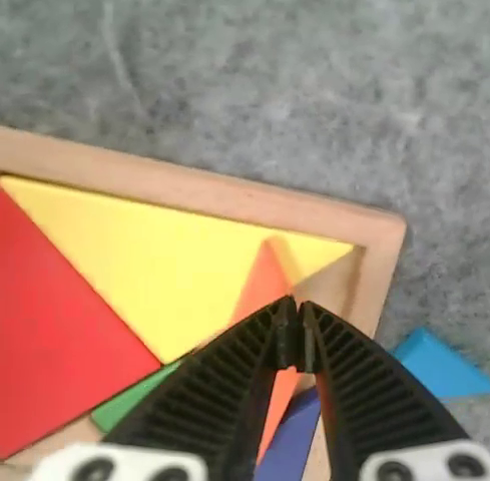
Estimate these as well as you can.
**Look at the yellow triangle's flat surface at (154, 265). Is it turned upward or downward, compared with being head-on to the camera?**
down

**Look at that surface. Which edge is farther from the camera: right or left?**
the left edge

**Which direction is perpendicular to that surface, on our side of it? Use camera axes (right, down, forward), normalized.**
(-0.14, 0.28, -0.95)

